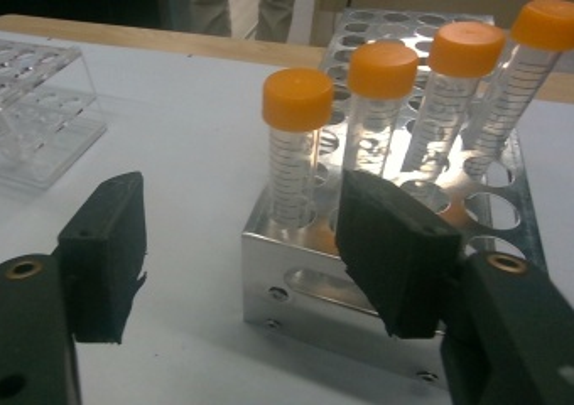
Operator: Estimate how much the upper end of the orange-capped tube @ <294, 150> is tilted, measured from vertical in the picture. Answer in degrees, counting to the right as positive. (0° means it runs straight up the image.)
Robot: 2
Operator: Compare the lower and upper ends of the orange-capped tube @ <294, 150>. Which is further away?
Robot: The lower end
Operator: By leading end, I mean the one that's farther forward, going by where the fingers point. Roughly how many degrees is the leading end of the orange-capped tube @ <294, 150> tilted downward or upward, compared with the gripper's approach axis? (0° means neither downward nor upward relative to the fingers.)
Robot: Downward by 62 deg
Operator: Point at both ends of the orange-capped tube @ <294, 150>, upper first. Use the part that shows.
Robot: <297, 68> and <290, 227>
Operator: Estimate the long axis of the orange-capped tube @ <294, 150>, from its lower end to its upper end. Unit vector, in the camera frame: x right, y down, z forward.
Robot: x=0.02, y=-0.69, z=-0.72
